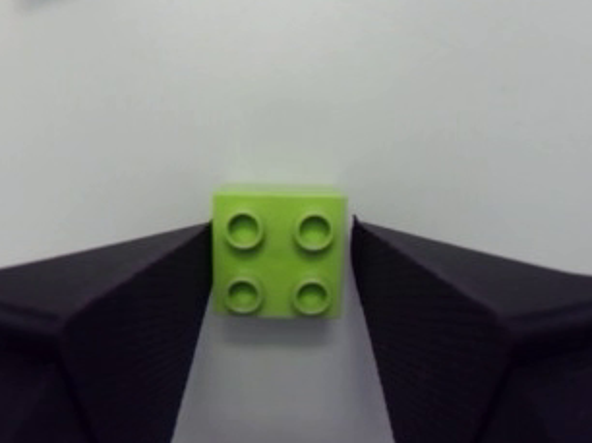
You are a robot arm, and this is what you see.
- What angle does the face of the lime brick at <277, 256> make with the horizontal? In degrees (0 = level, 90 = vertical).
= 1°.
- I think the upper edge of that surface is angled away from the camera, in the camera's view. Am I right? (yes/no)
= No.
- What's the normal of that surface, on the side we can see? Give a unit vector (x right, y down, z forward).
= x=0.02, y=0.21, z=-0.98
